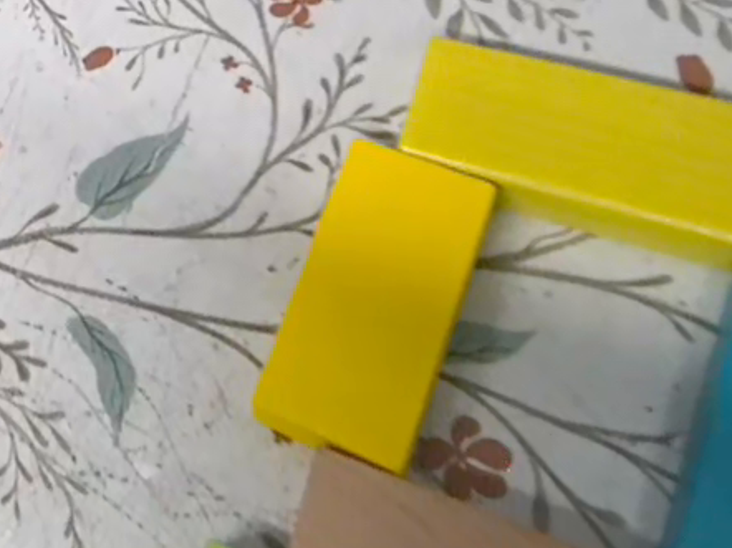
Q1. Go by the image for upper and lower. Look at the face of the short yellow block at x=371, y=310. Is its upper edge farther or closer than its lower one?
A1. farther

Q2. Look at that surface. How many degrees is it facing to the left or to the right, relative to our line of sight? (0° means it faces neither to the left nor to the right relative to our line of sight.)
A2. to the right by 3 degrees

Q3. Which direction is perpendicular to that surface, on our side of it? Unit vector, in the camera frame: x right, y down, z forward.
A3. [0.04, -0.35, -0.94]

